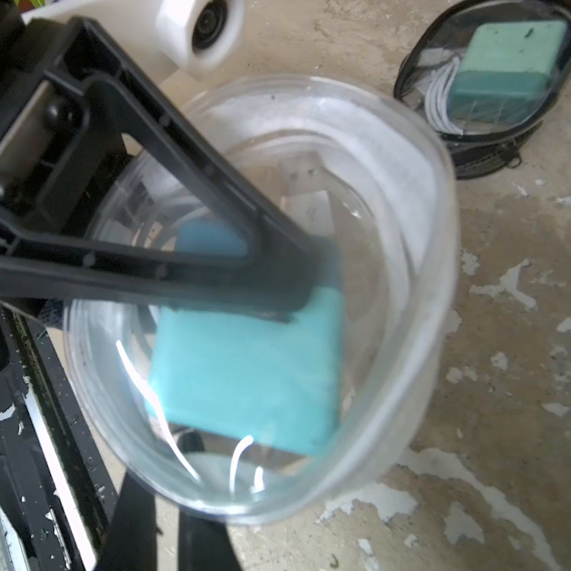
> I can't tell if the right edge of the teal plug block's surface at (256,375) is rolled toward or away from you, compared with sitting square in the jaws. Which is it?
toward me
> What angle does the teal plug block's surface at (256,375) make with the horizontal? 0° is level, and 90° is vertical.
11°
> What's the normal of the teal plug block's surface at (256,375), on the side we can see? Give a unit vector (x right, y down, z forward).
[0.15, -0.28, -0.95]
